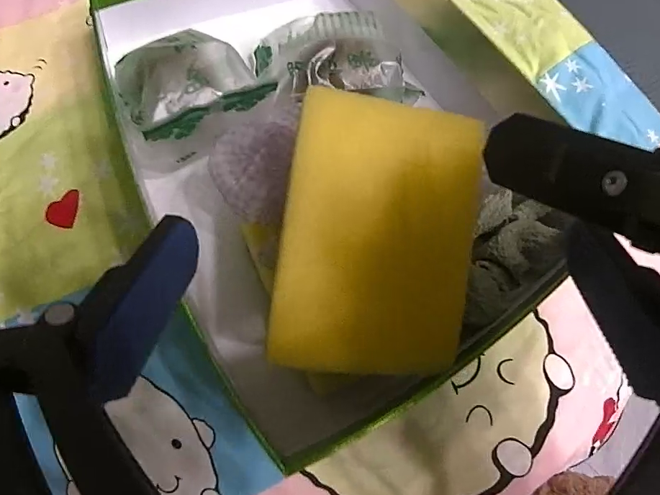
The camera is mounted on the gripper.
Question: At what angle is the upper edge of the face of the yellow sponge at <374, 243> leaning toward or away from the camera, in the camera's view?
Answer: 4 degrees toward the camera

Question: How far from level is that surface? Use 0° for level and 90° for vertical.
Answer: 29 degrees

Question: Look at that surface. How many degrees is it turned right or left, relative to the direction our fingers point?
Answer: 17 degrees right

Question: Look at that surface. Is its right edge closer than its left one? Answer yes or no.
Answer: no

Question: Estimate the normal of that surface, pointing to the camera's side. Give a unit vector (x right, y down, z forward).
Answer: (0.14, 0.08, -0.99)

